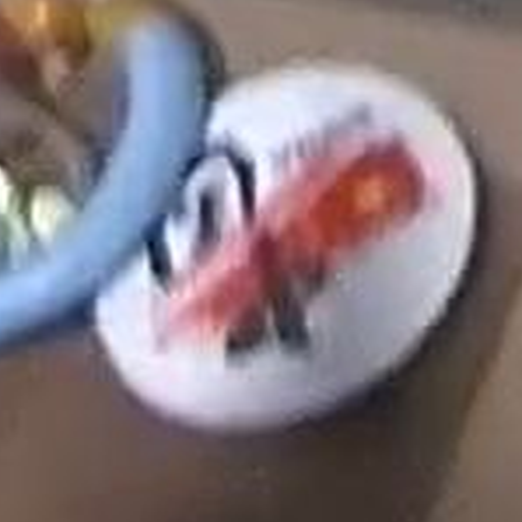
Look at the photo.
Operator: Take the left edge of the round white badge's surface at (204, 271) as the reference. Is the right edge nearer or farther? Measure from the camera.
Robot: nearer
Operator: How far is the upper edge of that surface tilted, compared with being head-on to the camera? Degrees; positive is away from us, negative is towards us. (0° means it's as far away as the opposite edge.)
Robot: 30
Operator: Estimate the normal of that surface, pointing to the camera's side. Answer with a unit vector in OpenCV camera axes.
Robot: (-0.43, -0.45, -0.78)
